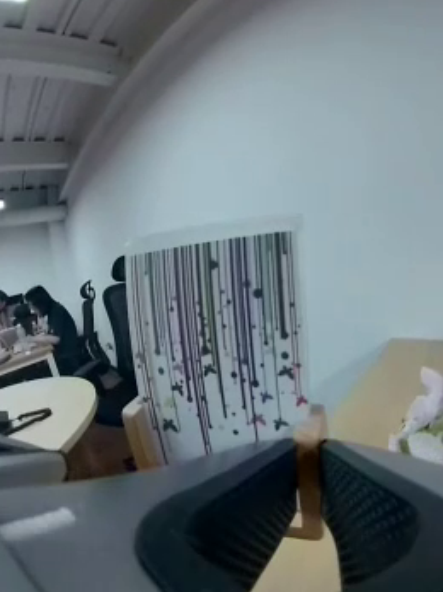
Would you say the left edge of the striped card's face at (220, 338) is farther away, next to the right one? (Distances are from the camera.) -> yep
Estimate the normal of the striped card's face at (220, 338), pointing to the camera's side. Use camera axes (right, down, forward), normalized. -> x=-0.49, y=0.02, z=-0.87
